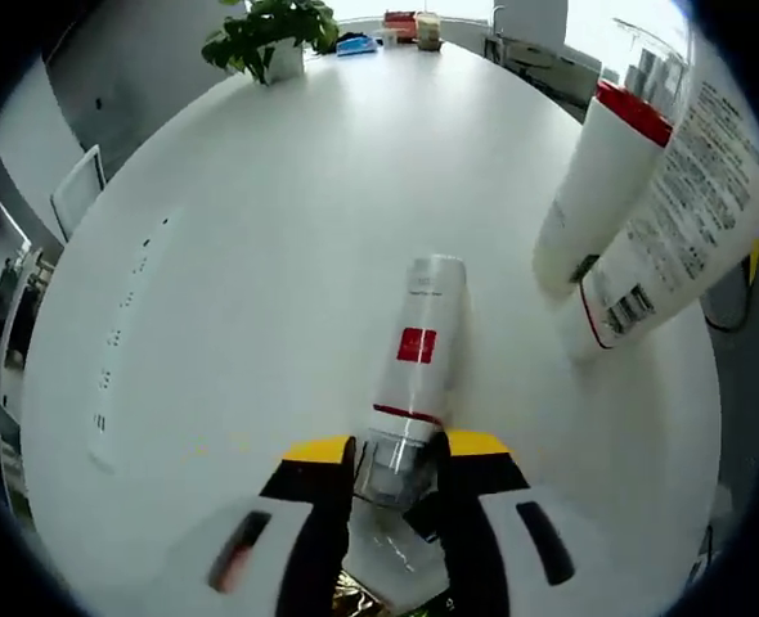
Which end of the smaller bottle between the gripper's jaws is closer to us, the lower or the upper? Lower
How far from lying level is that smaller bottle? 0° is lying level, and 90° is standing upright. 2 degrees
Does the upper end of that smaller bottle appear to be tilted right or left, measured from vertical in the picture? Right
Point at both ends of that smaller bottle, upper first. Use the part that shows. <442, 255> and <379, 504>
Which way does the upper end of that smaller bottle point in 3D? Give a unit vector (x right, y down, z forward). x=0.27, y=-0.85, z=0.45
